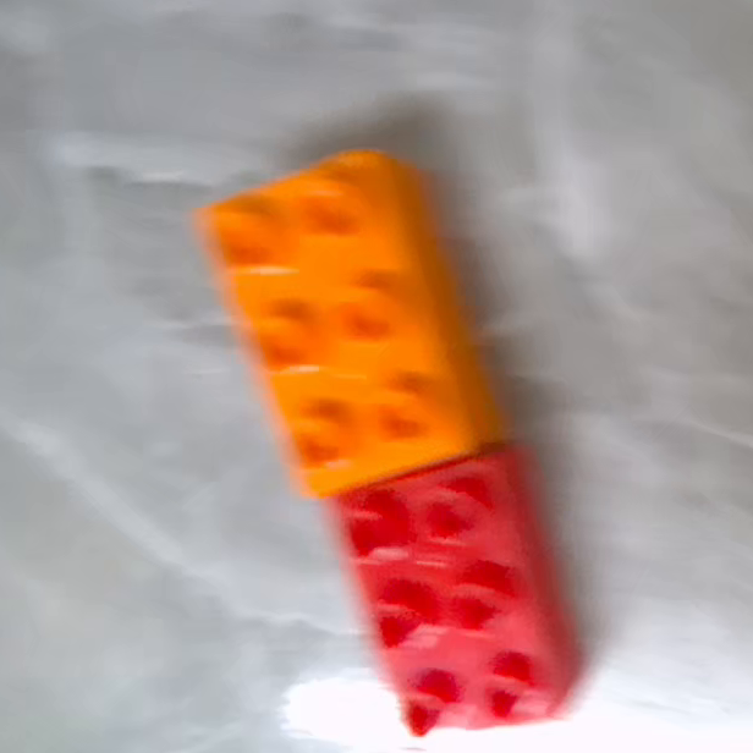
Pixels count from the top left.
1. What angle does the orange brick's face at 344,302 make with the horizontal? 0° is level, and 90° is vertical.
1 deg
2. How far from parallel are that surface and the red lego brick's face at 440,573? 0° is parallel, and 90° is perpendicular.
4 deg
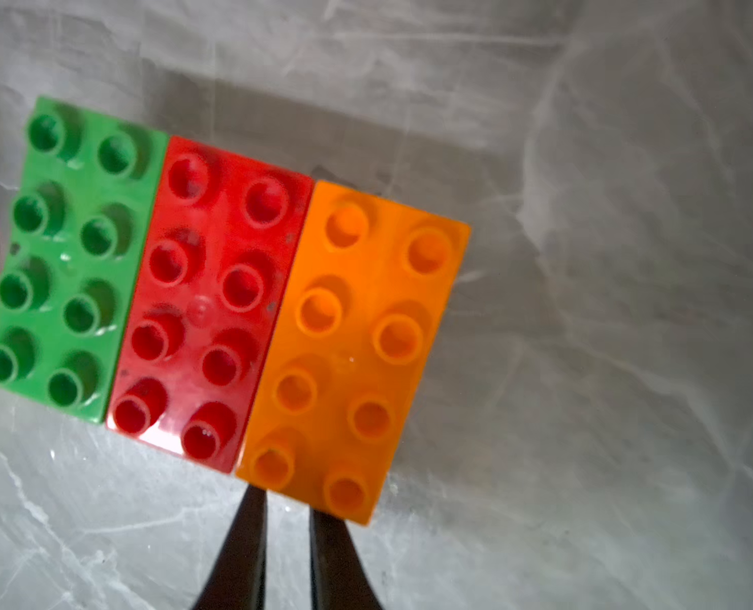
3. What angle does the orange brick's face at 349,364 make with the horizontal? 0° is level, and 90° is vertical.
2 deg
